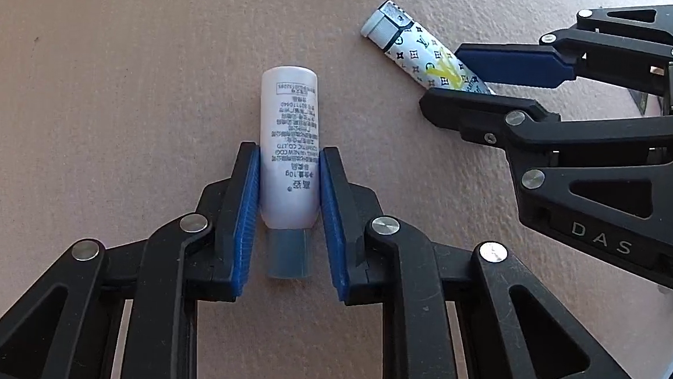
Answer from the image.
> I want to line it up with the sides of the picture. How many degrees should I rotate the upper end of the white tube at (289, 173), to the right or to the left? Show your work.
Ends: upper (285, 66); lower (292, 279)
Result: turn it 2° to the right
